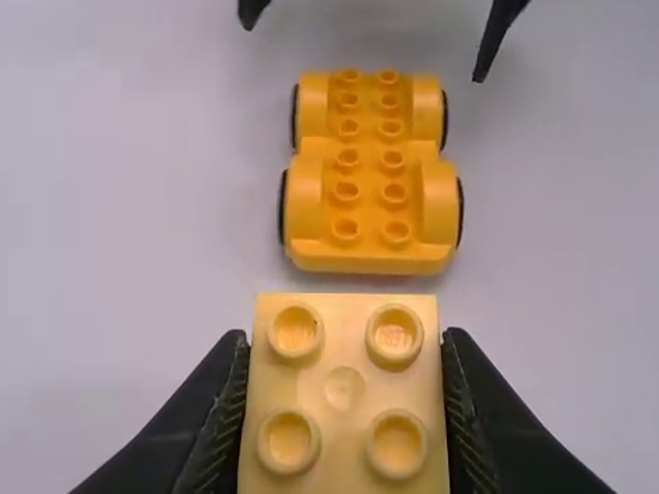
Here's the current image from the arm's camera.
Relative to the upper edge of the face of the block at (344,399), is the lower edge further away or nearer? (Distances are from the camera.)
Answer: Nearer
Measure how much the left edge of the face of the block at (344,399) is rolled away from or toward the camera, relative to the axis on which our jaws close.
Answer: 2 deg away
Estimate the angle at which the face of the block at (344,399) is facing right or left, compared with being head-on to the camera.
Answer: 1 deg left
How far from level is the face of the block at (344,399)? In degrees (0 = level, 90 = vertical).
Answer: 11 deg
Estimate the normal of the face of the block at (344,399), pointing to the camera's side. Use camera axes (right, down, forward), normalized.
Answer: x=-0.04, y=-0.42, z=-0.91
